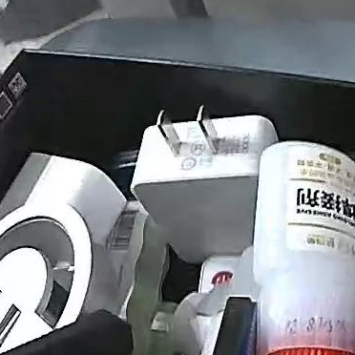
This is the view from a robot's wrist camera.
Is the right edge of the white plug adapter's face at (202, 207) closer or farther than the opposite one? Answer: Closer.
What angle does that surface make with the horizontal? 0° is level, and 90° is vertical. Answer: 69°.
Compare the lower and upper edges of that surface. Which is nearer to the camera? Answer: Upper.
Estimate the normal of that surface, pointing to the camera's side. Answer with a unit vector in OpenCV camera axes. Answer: (-0.30, 0.52, -0.80)
